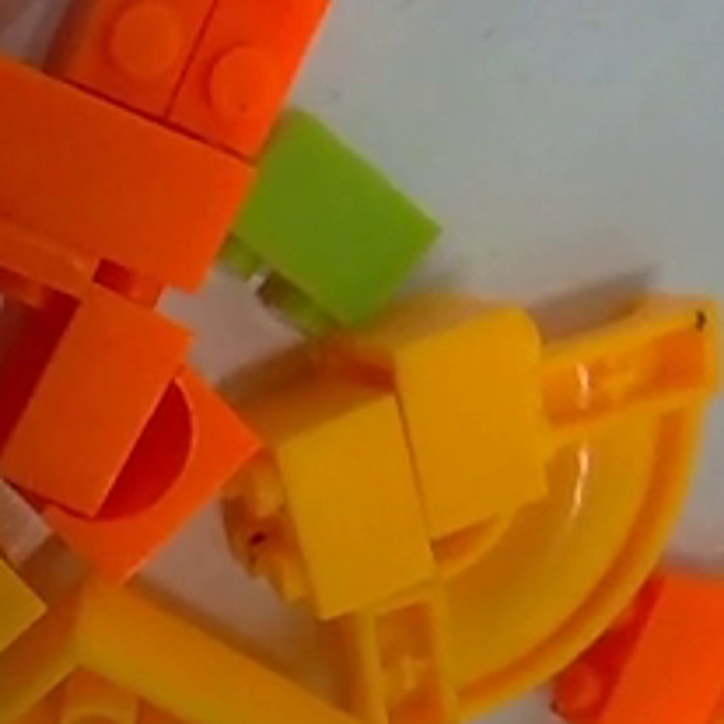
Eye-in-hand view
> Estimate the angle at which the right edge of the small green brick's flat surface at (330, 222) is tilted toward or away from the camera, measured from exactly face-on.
Away from the camera by 21°.
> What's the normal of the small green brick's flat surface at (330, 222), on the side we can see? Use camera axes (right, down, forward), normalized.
(0.37, 0.13, -0.92)
